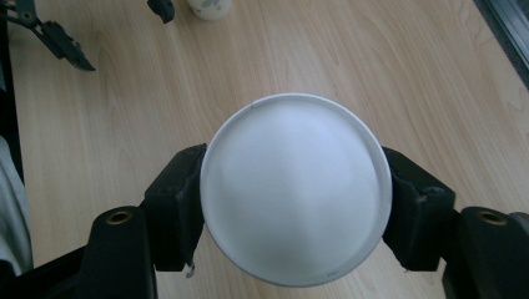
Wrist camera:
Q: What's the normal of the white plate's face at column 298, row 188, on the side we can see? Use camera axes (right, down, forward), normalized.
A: (-0.06, -0.16, -0.98)
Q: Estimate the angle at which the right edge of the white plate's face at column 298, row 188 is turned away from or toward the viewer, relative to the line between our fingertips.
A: Toward by 4 degrees
